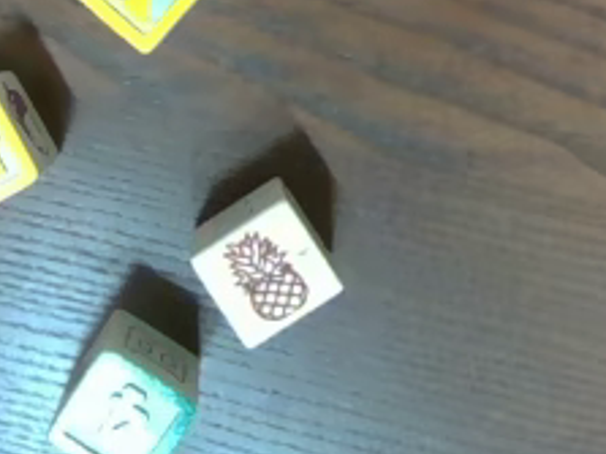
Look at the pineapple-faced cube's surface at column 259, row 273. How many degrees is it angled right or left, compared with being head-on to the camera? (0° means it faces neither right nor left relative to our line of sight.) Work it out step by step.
Normal (right, down, forward): x=0.10, y=0.30, z=-0.95
Result: 3° right
